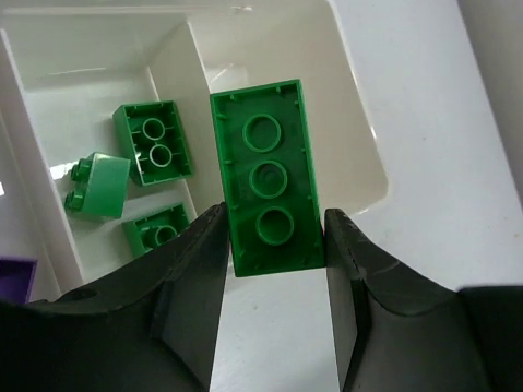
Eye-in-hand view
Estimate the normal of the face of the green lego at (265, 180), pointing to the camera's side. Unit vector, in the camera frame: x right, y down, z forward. (-0.15, 0.02, -0.99)
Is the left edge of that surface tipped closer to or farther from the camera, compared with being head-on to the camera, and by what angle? Farther from the camera by 8°.
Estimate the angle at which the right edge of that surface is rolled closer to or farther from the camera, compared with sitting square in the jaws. Closer to the camera by 3°.
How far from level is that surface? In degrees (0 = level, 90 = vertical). 44°.
